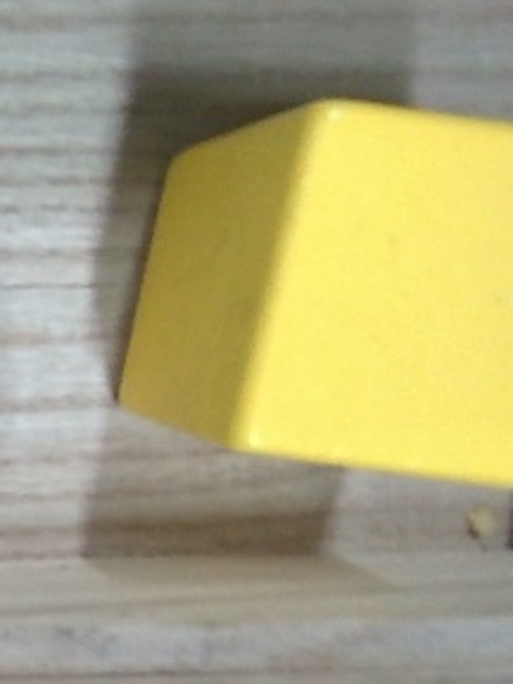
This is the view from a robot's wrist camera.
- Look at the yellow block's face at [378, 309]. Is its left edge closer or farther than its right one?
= Closer.
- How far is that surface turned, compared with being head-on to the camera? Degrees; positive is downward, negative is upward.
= -2
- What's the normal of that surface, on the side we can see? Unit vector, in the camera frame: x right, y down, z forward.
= x=0.44, y=-0.01, z=-0.90
